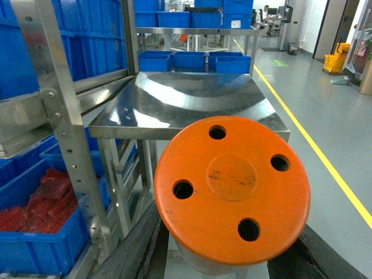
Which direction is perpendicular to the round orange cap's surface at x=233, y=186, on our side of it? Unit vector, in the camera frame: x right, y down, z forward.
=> (0.00, -0.22, -0.98)
